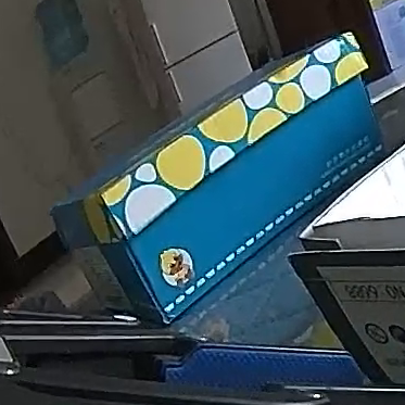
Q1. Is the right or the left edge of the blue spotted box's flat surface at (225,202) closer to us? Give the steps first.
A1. Normal (right, down, forward): x=0.45, y=0.08, z=-0.89
Result: left

